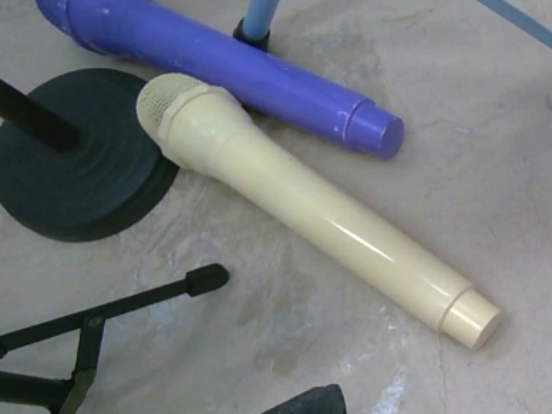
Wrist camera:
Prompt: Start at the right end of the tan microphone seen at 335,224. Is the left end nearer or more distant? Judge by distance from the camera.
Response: more distant

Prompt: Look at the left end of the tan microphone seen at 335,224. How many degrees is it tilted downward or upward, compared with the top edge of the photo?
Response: 36 deg up

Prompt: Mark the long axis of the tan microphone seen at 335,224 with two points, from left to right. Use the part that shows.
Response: 144,86 and 491,335

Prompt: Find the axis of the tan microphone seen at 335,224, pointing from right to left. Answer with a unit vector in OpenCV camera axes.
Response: (-0.66, -0.51, 0.54)

